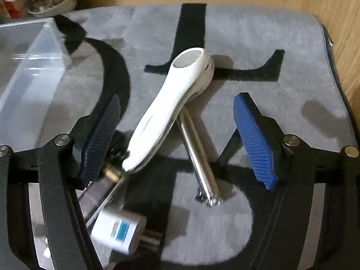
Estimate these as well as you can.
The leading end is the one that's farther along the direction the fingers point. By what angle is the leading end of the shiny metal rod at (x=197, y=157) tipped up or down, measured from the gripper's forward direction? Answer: up by 22 deg
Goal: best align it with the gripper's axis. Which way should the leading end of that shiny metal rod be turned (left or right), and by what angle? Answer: turn it right by 15 deg
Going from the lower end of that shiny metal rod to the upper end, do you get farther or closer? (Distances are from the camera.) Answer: farther
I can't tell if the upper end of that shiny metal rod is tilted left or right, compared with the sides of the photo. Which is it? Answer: left
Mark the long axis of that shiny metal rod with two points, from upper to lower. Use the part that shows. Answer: (x=181, y=108) and (x=214, y=205)
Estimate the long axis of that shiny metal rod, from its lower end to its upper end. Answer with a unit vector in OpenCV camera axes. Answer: x=-0.25, y=-0.85, z=0.47
